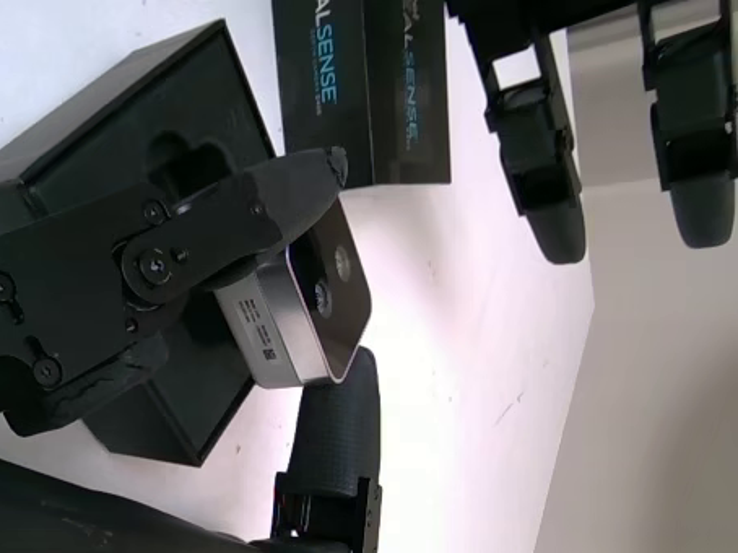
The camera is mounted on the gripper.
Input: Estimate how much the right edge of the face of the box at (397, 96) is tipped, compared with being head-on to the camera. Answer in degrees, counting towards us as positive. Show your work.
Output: Normal (right, down, forward): x=0.88, y=-0.01, z=-0.47
Result: -65
